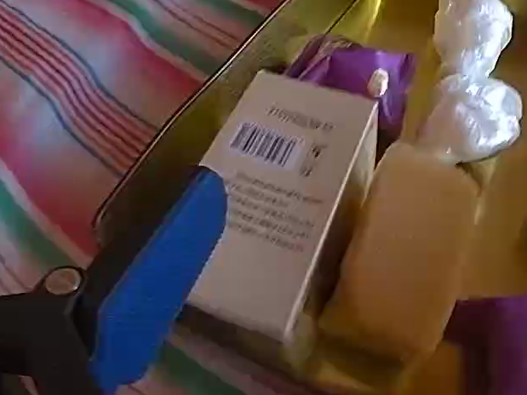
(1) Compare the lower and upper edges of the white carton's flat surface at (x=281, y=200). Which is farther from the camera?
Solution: upper
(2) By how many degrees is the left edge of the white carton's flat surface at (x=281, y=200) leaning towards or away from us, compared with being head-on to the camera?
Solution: 5 degrees away
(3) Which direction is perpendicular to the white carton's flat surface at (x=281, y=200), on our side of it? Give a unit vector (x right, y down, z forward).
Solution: (-0.10, -0.53, -0.84)
